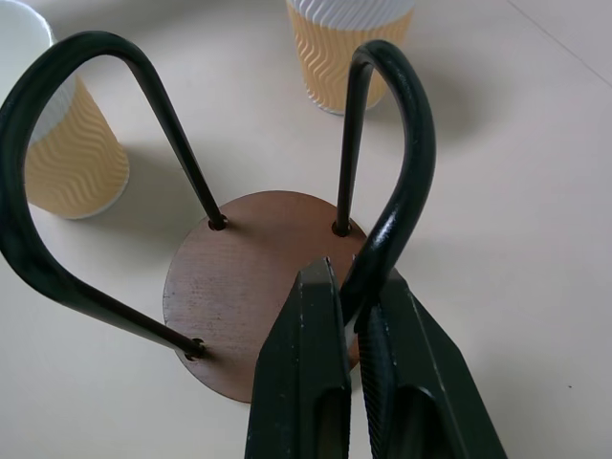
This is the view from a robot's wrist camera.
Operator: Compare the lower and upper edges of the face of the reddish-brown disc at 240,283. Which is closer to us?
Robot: the lower edge
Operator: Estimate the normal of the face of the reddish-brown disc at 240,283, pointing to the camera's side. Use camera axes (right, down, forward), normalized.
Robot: (-0.03, -0.41, -0.91)
